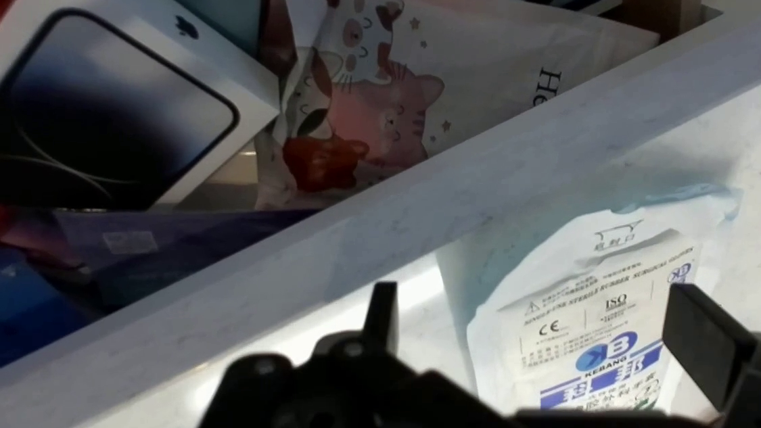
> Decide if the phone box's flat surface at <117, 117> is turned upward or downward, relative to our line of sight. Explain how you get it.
Normal (right, down, forward): (0.18, 0.73, -0.66)
Result: down
